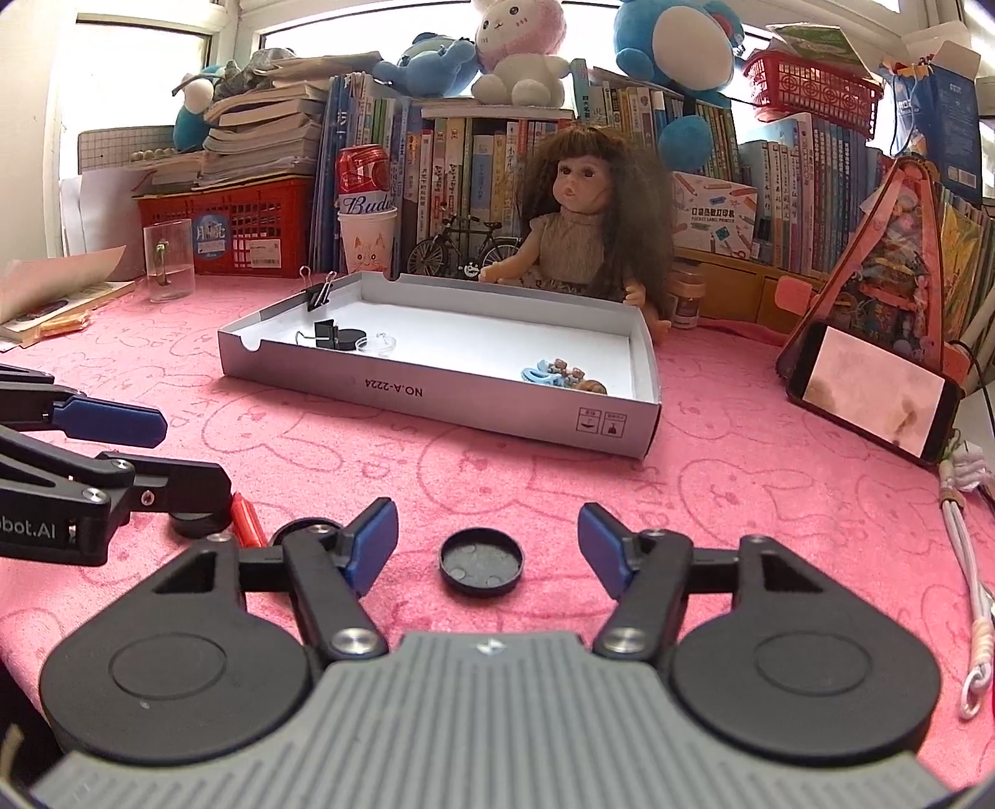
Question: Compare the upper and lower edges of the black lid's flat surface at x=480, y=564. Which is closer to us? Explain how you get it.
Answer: Normal (right, down, forward): (0.08, -0.87, -0.48)
Result: Lower.

